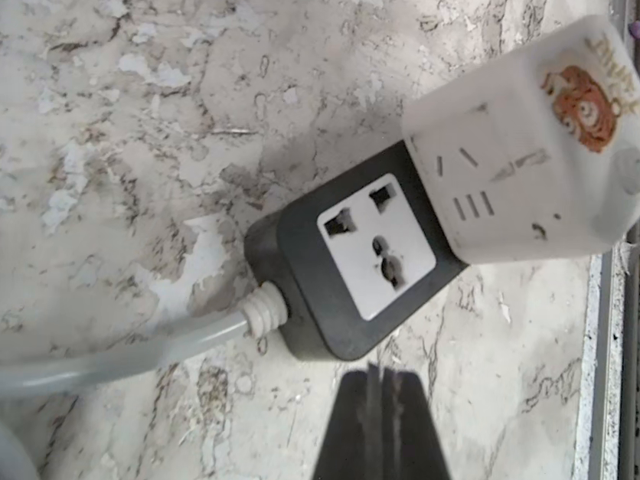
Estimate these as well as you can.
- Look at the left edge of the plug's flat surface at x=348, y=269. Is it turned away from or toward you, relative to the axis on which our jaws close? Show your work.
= Normal (right, down, forward): (0.41, -0.11, -0.90)
Line between the fingertips: (0.99, 0.01, -0.10)
Result: Toward me
